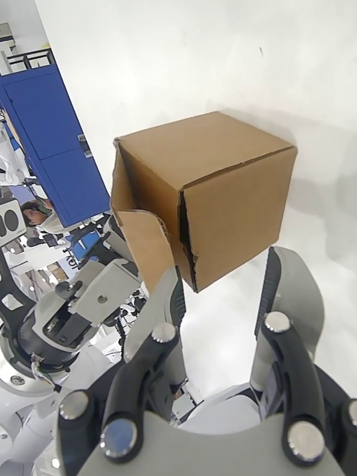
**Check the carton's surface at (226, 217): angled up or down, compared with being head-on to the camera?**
down

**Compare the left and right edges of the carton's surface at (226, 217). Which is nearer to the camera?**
the left edge

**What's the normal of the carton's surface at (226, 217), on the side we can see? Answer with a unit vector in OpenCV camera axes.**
(0.59, 0.43, -0.69)

